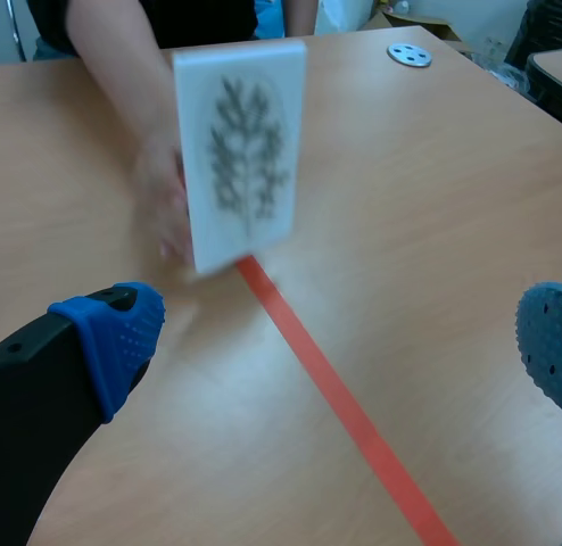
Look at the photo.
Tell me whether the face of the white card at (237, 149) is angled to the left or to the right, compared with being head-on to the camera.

right

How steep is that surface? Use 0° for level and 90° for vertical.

76 deg

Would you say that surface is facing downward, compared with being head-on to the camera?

yes

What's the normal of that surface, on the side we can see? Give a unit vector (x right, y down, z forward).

x=0.62, y=0.51, z=-0.60

